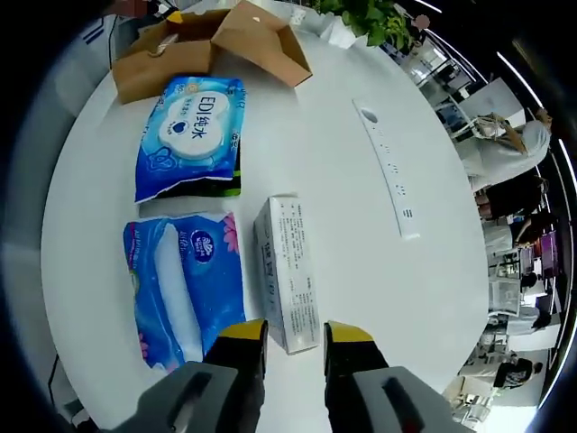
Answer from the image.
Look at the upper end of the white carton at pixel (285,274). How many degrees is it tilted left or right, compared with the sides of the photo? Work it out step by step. Ends: upper (276,196); lower (297,352)
Result: left by 8 degrees
